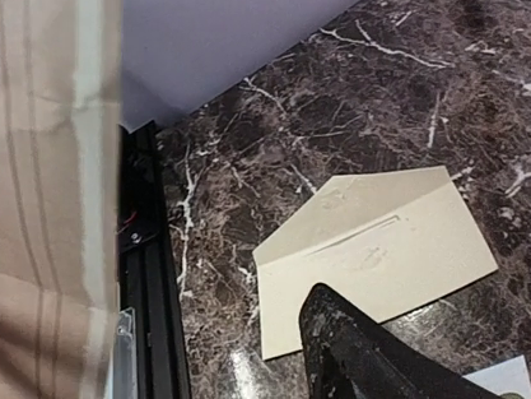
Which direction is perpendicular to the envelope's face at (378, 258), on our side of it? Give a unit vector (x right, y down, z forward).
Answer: x=-0.40, y=-0.61, z=-0.68
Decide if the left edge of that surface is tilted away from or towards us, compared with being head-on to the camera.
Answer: Away from us
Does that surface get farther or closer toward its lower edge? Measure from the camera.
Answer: Closer
